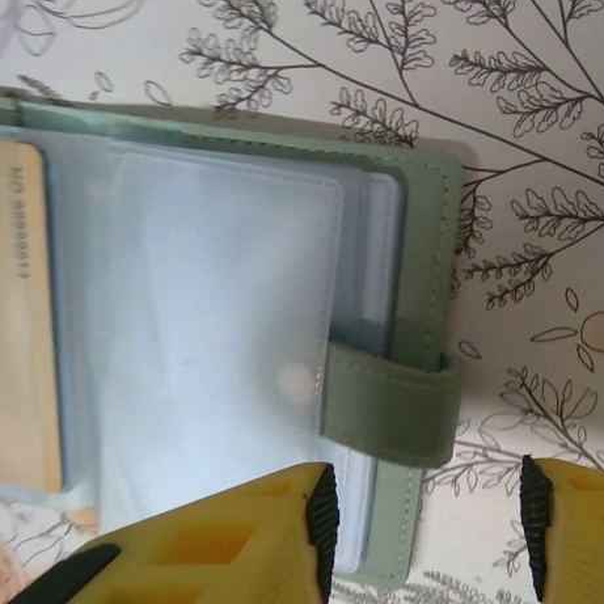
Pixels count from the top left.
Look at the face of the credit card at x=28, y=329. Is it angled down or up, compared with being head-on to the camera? Down
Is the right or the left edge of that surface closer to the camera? Right
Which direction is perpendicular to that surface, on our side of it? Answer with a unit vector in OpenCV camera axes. (-0.38, 0.25, -0.89)
